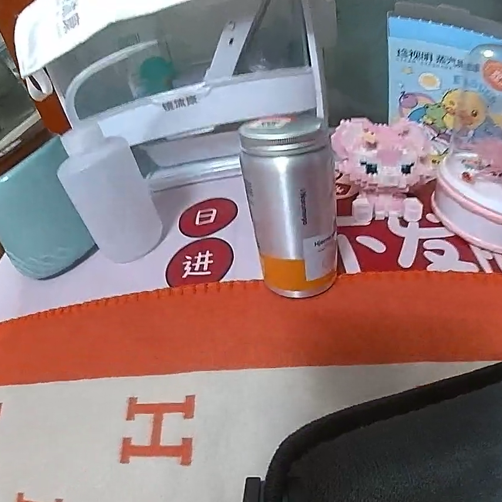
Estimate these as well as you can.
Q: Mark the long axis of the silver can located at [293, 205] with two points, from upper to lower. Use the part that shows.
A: [283, 115] and [301, 297]
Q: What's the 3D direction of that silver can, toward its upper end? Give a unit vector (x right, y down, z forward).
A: (-0.15, -0.85, -0.51)
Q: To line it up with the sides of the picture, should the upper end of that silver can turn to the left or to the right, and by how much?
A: Turn it 6° right.
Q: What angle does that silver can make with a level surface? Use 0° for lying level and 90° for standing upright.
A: 82°.
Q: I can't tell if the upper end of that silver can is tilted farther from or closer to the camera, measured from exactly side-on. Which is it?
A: Closer.
